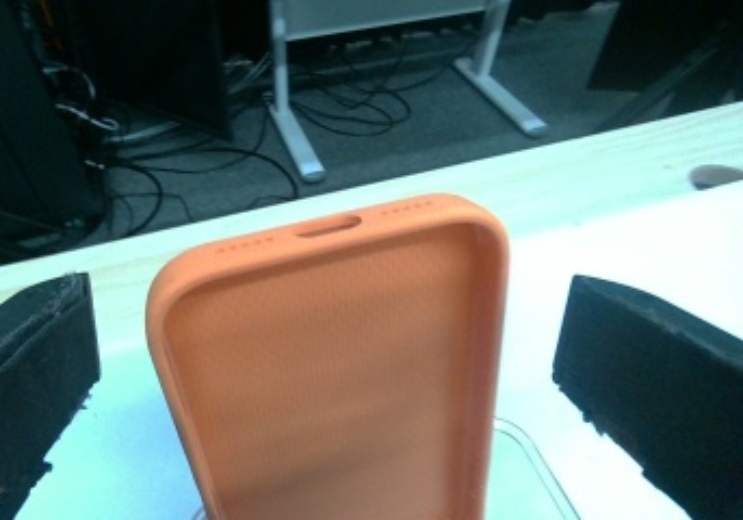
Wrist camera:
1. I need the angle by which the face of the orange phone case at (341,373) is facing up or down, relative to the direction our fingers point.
Down by 10°.
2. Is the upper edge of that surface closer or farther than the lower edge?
Closer.
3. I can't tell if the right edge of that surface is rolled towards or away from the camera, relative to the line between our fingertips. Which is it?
Away from the camera.
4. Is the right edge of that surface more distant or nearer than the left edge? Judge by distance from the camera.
More distant.
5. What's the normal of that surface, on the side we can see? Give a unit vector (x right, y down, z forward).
x=0.34, y=0.46, z=-0.82
